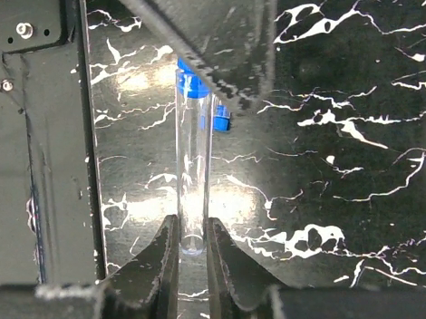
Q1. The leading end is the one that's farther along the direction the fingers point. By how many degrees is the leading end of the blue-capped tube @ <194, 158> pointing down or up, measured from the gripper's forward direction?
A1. 69 degrees up

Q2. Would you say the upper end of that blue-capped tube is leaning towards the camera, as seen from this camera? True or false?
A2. True

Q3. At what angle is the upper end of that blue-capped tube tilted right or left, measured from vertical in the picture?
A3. 1 degree right

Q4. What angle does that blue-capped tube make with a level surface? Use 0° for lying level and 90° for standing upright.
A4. 24 degrees

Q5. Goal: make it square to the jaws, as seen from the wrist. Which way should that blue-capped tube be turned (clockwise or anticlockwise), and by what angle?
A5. Turn it 2 degrees anticlockwise

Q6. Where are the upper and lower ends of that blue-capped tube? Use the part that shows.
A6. <196, 59> and <192, 255>

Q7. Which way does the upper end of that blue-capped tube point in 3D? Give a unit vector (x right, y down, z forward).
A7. [0.04, -0.90, -0.44]

